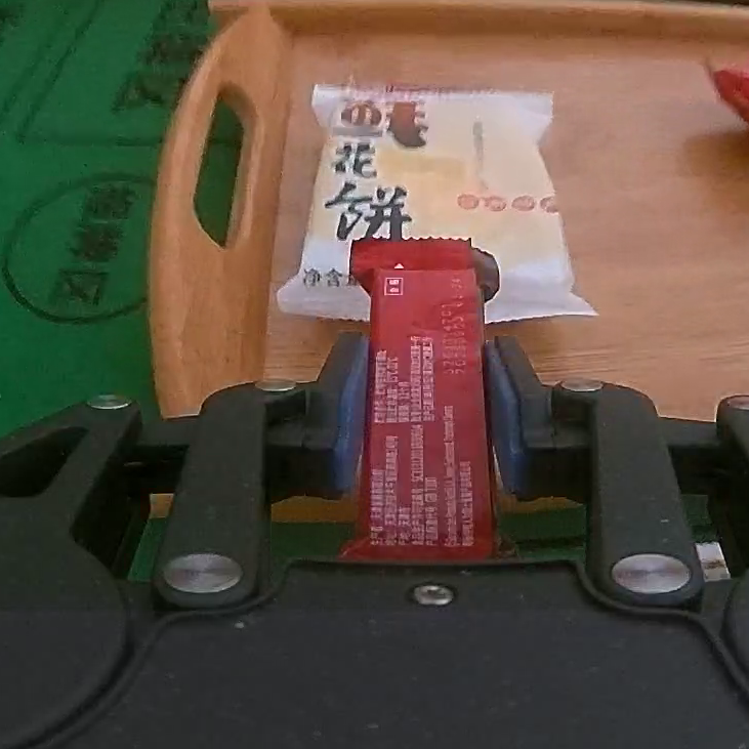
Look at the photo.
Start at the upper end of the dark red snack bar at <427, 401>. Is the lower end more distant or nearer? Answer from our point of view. Nearer.
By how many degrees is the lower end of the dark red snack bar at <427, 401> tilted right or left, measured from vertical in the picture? Right by 1 degree.
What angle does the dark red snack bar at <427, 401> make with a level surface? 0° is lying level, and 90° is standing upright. 4 degrees.
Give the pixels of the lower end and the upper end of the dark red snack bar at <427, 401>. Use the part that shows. <429, 562> and <425, 239>
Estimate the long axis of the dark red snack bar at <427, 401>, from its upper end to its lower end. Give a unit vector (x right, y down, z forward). [-0.04, 0.79, -0.61]
